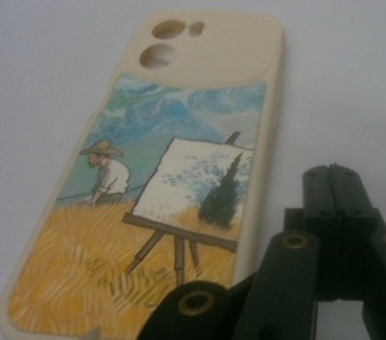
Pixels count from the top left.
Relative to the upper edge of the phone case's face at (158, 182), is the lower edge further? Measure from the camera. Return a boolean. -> false
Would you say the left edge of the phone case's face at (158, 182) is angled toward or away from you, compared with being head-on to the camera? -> away
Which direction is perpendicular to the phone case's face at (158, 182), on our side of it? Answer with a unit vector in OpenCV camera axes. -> [-0.30, -0.47, -0.83]
